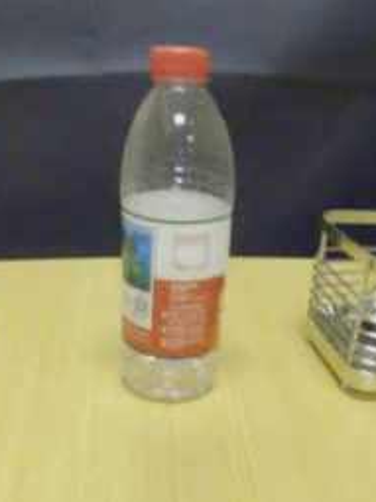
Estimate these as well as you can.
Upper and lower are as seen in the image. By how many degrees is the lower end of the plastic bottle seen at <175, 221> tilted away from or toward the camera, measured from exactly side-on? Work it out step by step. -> Ends: lower <167, 399>; upper <175, 46>
Axis, upper to lower (right, down, forward): x=-0.04, y=0.96, z=0.27
Result: away from the camera by 14 degrees
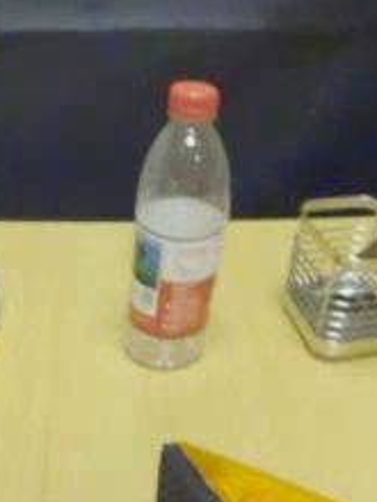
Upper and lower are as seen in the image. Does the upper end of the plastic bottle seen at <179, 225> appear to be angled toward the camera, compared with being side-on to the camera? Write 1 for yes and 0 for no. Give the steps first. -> Ends: upper <193, 81>; lower <158, 368>
Axis, lower to upper (right, down, forward): x=0.10, y=-0.90, z=-0.42
Result: 1
